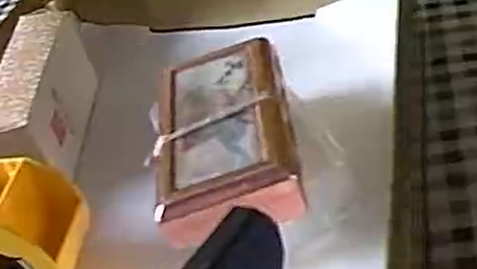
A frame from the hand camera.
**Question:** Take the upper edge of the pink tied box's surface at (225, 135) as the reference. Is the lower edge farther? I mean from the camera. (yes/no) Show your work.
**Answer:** Normal (right, down, forward): x=-0.34, y=-0.73, z=-0.60
Result: No.

